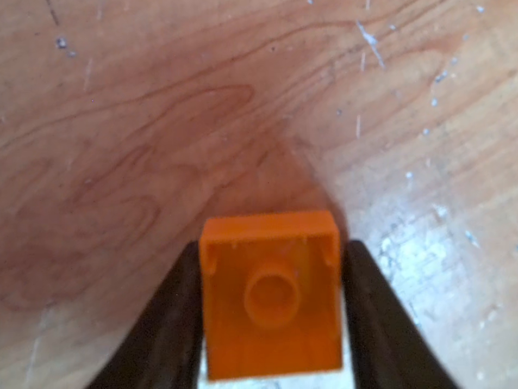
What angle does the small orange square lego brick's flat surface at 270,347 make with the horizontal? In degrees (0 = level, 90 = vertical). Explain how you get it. Normal (right, down, forward): x=-0.02, y=0.33, z=-0.94
Up: x=0.02, y=0.36, z=-0.93
Result: 3°
